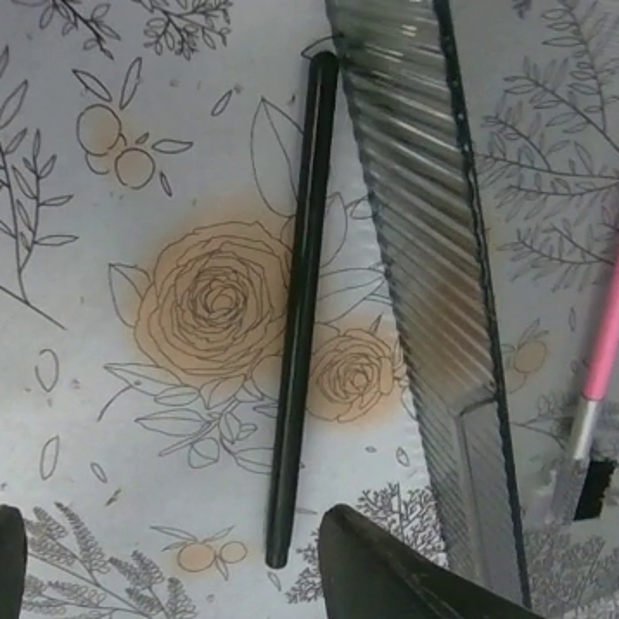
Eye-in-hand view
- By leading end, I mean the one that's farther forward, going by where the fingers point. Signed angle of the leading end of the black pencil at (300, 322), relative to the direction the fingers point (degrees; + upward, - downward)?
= 72
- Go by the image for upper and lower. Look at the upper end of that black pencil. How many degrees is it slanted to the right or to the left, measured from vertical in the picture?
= to the right by 5°
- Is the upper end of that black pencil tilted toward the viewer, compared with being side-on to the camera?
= yes
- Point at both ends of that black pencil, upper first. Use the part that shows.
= (324, 52) and (276, 568)
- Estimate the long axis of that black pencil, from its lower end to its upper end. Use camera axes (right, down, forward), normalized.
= x=0.08, y=-0.92, z=-0.39
